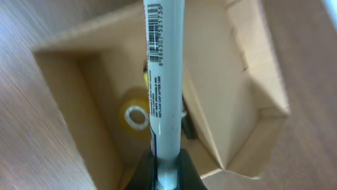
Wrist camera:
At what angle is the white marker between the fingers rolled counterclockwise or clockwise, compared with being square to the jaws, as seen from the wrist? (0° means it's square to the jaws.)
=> 0°
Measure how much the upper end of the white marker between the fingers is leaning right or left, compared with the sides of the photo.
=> 0°
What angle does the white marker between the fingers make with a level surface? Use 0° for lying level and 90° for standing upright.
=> 10°
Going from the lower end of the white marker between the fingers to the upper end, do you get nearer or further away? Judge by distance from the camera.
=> Nearer
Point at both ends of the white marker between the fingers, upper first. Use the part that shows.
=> (165, 0) and (165, 189)
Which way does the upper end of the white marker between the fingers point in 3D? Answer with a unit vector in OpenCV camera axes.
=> (0.01, -0.96, -0.29)
